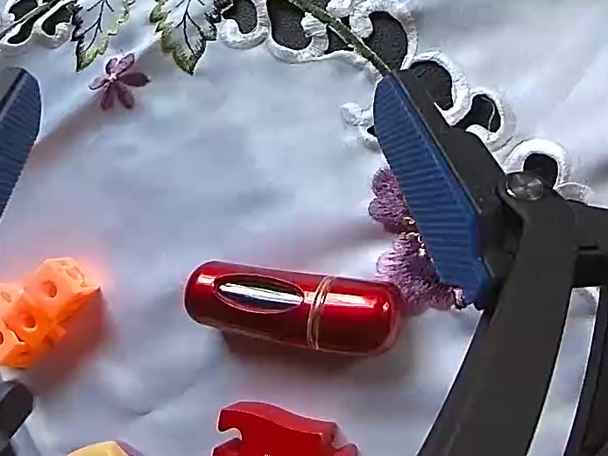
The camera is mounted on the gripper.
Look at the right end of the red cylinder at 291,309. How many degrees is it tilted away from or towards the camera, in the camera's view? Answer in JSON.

{"direction": "towards", "degrees": 22}

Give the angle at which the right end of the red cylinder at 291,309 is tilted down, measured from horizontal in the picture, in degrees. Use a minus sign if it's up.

12

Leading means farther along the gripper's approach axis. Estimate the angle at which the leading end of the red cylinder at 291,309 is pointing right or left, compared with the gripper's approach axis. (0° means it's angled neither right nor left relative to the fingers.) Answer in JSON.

{"direction": "left", "degrees": 59}

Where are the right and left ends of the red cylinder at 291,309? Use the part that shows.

398,327 and 186,283

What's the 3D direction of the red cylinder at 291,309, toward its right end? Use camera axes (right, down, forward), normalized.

x=0.92, y=0.16, z=-0.37

